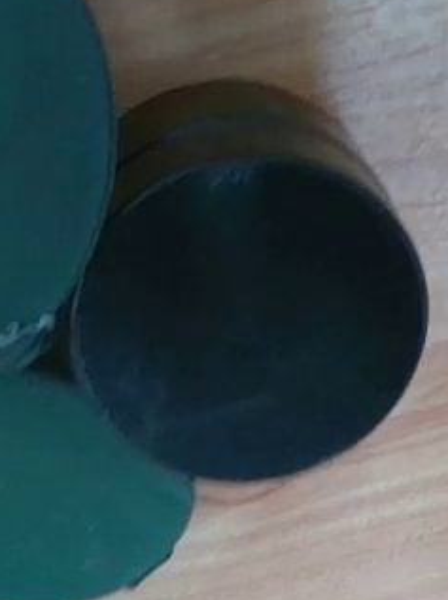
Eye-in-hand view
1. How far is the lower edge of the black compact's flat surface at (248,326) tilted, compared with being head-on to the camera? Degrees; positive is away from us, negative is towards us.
21
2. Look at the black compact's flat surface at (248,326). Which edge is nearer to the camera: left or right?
the left edge
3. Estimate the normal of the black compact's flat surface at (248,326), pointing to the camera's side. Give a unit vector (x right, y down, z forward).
x=0.15, y=0.33, z=-0.93
